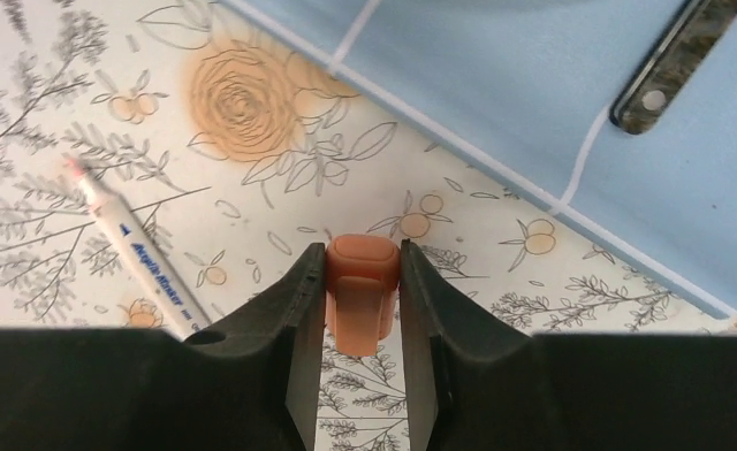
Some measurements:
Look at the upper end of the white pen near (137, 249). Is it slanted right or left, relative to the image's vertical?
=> left
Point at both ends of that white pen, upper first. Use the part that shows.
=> (72, 159) and (198, 332)
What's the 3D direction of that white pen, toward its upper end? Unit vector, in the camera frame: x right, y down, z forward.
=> [-0.46, -0.83, -0.33]
